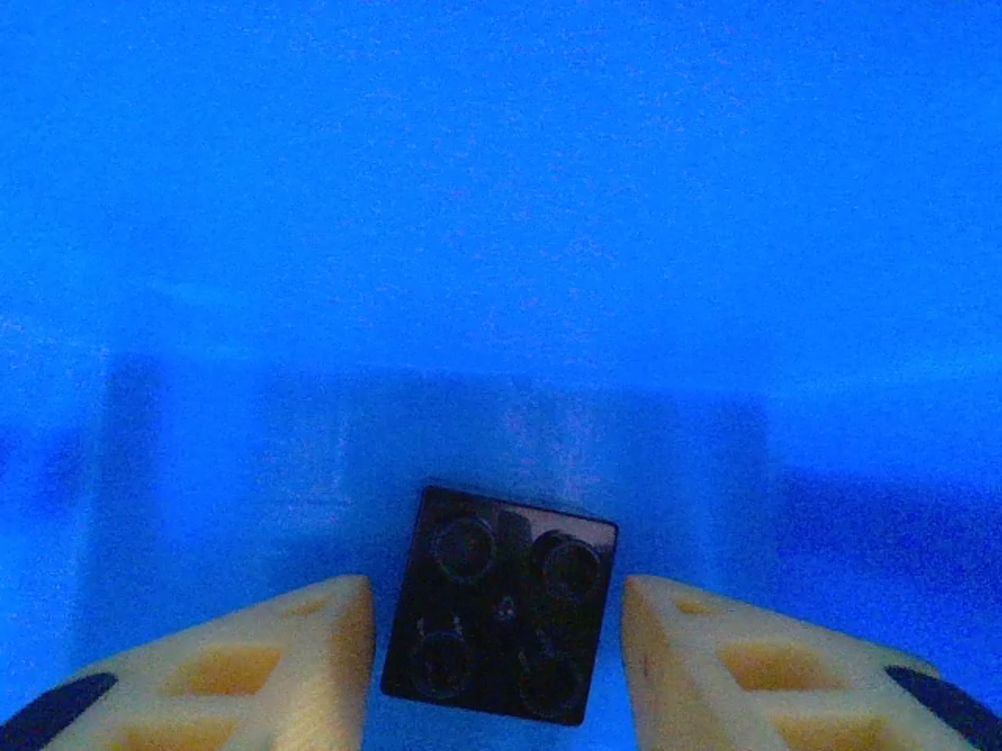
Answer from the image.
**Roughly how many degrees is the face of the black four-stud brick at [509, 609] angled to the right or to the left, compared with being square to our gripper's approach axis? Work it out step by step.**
Normal (right, down, forward): (0.10, -0.16, -0.98)
Fingers: (-0.02, -0.44, 0.90)
Result: to the right by 6 degrees

